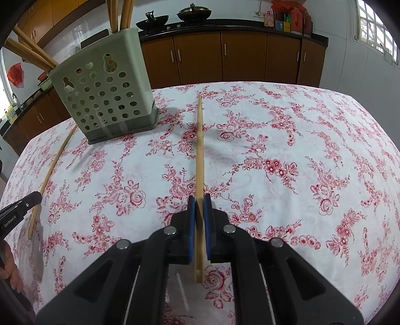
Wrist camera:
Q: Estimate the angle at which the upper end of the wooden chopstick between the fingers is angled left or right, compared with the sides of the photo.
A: 0 degrees.
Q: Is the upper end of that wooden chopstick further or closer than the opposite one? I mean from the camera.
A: Further.
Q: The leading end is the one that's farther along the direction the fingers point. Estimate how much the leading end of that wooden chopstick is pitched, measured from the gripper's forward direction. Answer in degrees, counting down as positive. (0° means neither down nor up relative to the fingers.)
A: -37
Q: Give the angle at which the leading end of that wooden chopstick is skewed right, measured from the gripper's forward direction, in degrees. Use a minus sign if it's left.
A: 0
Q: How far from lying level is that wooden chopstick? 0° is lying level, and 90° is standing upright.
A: 1 degree.
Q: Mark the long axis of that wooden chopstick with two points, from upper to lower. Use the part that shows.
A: 199,95 and 199,282
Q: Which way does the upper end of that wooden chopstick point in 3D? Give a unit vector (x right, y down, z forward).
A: [0.00, -0.78, 0.63]
